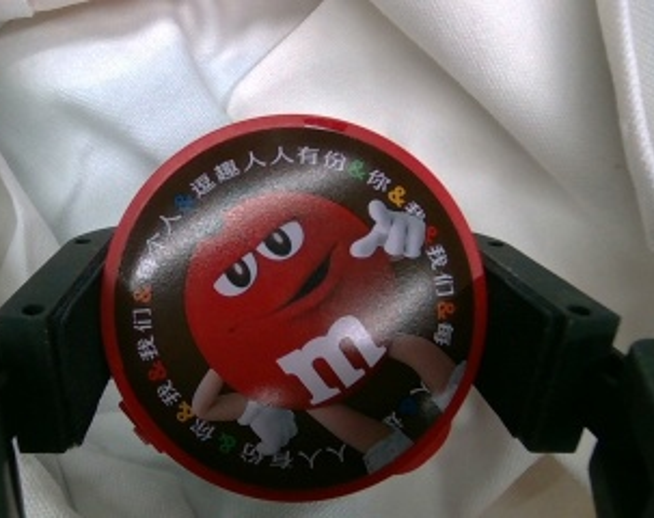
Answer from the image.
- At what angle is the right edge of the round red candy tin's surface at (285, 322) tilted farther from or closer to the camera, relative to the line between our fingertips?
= closer to the camera by 1 degree
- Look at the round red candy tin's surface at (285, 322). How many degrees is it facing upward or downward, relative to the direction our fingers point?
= upward by 18 degrees
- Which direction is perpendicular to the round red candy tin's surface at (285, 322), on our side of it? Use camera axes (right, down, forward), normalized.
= [0.13, -0.01, -0.99]
